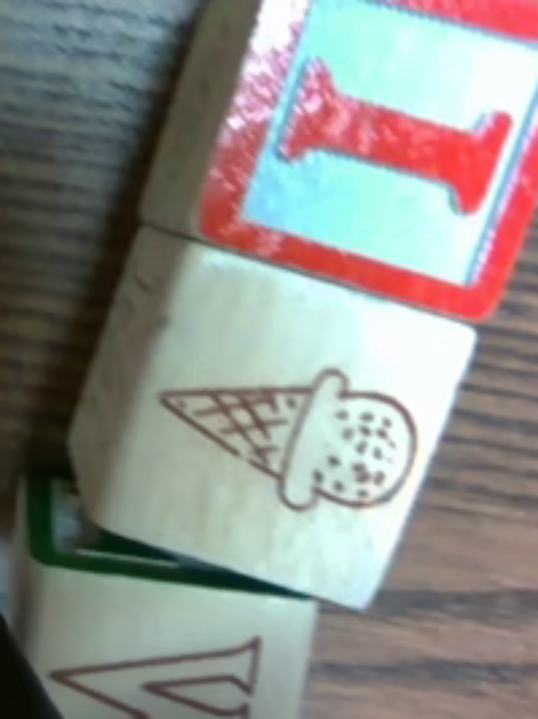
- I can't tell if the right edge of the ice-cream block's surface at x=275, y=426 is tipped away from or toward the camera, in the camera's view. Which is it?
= Away
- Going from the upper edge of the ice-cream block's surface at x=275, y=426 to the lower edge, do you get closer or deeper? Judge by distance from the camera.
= Deeper
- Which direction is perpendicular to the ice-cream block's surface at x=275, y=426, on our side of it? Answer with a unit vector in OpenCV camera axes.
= (0.29, 0.20, -0.94)
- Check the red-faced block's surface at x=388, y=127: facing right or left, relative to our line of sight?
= Right
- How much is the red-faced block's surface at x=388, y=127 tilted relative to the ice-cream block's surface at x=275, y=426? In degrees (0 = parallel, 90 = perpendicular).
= 1 degree
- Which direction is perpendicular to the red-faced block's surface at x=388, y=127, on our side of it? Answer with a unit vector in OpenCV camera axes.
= (0.27, 0.19, -0.94)
